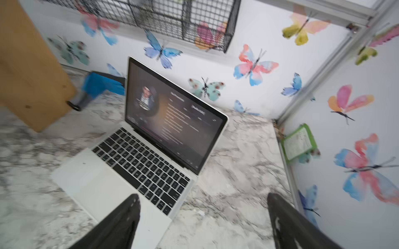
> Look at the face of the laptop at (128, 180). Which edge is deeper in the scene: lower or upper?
the upper edge
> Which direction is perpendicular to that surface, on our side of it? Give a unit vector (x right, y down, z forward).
x=0.19, y=-0.62, z=-0.76
